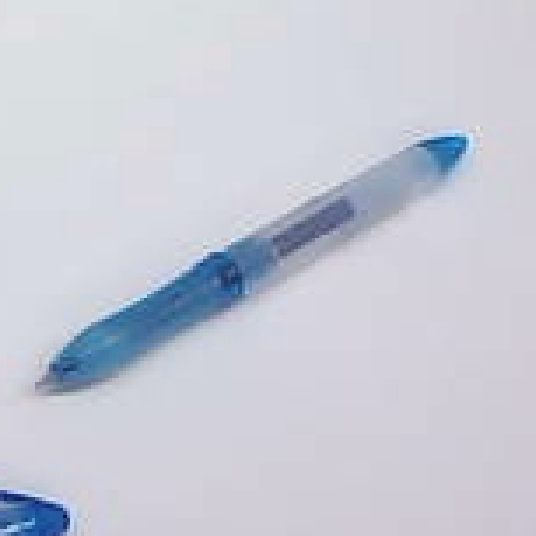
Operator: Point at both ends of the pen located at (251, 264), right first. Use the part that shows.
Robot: (469, 140) and (39, 385)
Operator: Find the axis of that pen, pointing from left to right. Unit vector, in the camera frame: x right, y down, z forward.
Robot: [0.64, -0.39, 0.66]
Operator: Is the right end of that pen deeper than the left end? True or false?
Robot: true
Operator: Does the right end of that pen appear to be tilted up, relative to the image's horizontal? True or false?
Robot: true
